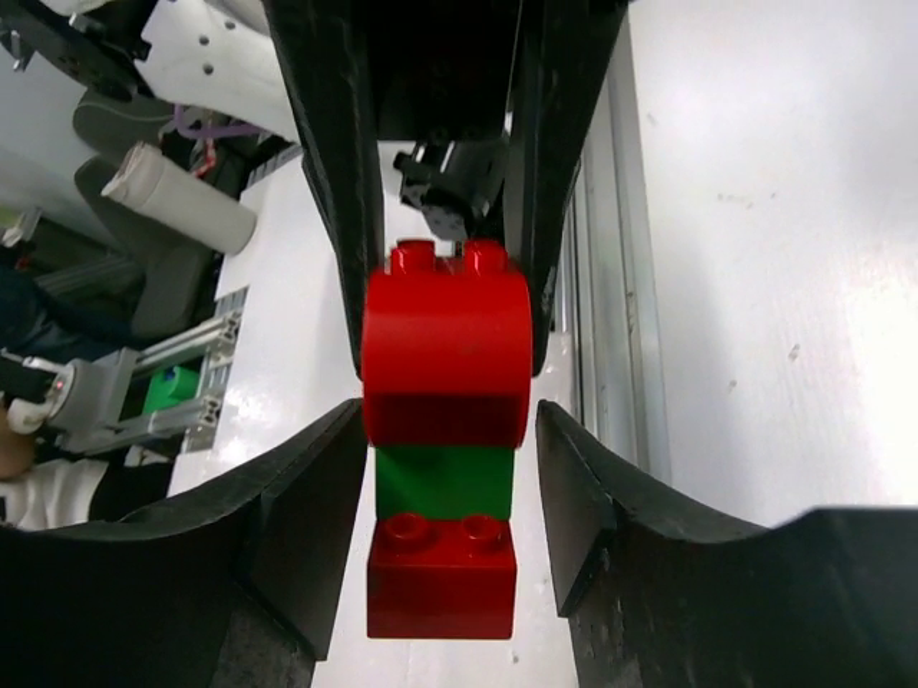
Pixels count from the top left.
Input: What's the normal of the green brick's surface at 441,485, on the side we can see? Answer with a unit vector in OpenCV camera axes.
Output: [-0.04, 0.47, -0.88]
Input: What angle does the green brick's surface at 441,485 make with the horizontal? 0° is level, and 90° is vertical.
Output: 61°.
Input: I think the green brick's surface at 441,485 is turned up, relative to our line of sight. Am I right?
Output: No.
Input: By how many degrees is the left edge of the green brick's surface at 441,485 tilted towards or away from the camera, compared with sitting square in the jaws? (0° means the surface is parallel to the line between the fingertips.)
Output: Away from the camera by 1°.
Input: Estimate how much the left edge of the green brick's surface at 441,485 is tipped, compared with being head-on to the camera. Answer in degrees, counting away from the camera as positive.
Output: 5
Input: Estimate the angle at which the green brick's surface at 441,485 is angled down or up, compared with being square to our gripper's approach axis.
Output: Up by 22°.
